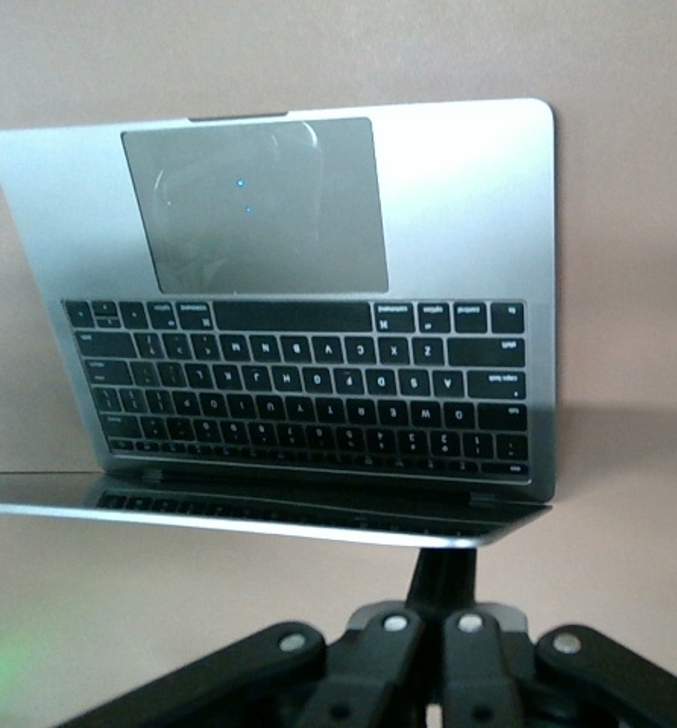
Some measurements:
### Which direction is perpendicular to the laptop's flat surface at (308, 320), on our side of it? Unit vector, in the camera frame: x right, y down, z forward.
x=-0.40, y=0.37, z=-0.84

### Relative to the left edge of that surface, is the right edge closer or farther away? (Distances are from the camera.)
closer

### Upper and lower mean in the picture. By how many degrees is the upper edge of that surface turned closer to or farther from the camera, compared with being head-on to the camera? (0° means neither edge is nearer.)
closer by 20 degrees

